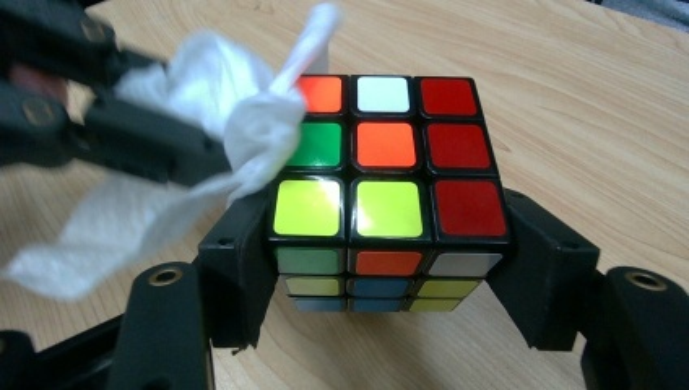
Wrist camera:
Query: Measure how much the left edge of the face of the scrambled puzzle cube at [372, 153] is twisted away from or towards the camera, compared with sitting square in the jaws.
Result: 1° away
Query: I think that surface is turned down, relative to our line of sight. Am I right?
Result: No
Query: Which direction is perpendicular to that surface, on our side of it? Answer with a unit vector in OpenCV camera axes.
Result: [-0.01, -0.52, -0.86]
